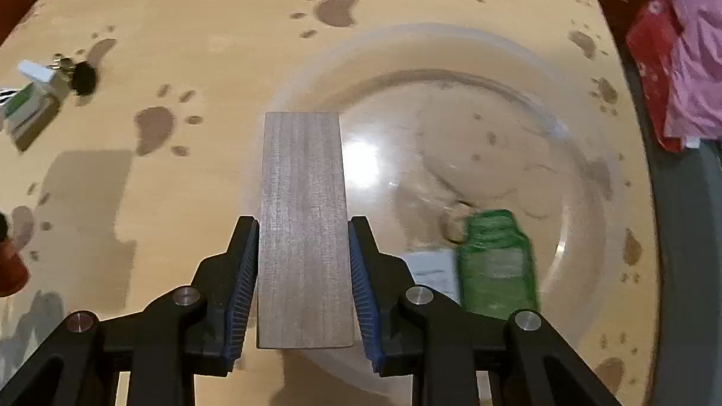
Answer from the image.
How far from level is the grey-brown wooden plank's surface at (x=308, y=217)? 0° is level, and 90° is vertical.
10°
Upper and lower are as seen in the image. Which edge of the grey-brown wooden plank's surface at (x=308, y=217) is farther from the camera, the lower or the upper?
the upper edge
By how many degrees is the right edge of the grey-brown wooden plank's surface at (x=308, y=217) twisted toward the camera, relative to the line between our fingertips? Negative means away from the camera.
0
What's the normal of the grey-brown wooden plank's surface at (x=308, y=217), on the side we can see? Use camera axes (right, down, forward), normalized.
x=0.13, y=-0.44, z=-0.89
